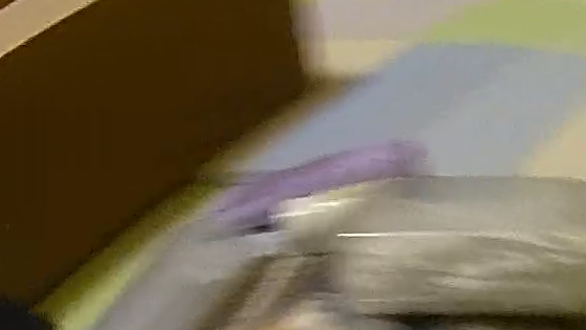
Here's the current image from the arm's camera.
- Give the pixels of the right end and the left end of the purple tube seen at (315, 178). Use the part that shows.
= (423, 147) and (208, 215)
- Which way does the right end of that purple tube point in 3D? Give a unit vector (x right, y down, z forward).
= [0.83, -0.25, -0.51]
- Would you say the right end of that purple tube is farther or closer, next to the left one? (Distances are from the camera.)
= Closer.
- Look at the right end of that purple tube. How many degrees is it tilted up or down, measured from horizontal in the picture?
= Up by 18°.
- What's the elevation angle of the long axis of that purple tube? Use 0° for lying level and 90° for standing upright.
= 13°.
